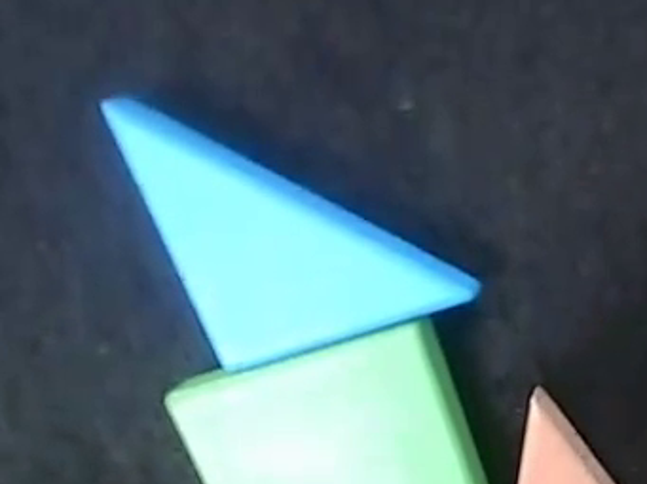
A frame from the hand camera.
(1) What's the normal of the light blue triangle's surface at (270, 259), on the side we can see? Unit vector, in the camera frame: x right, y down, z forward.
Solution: x=-0.29, y=0.15, z=-0.95
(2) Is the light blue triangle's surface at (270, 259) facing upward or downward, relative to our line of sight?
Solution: Down.
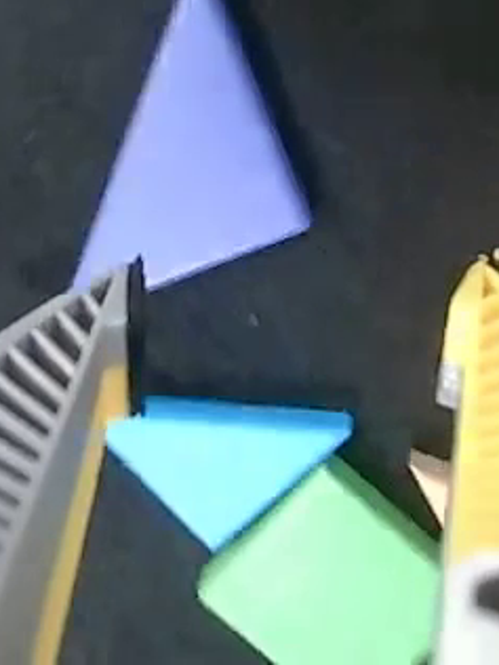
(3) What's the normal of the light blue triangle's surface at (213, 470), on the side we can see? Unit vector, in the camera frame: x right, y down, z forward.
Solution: x=-0.12, y=0.31, z=-0.94
